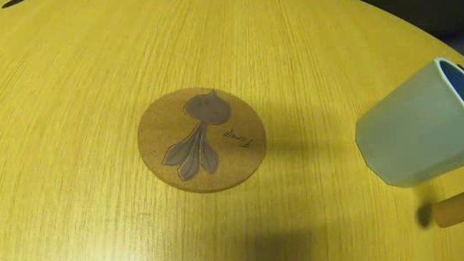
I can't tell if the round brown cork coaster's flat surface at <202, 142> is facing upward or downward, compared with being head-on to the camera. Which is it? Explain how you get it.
Normal (right, down, forward): x=0.23, y=-0.55, z=-0.80
Result: Up
